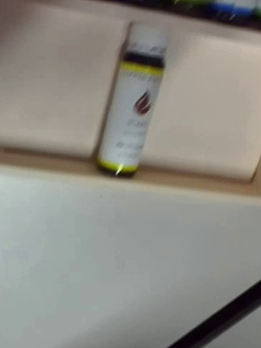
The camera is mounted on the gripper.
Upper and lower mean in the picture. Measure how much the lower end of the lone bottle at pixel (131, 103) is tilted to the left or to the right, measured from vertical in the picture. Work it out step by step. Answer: Ends: lower (112, 174); upper (152, 24)
Result: To the left by 15 degrees.
